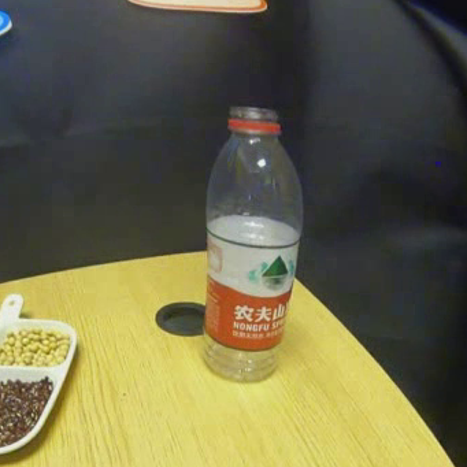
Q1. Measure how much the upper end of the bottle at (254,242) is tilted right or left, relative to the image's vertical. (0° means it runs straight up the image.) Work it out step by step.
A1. Ends: upper (254,107); lower (237,379)
Result: right by 4°

